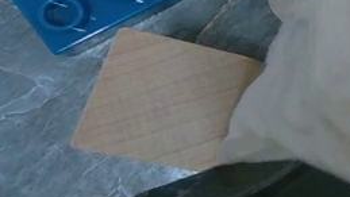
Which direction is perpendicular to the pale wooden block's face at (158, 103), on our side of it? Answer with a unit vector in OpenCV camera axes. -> [-0.29, 0.01, -0.96]
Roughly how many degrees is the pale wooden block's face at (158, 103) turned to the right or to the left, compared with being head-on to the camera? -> to the left by 18°
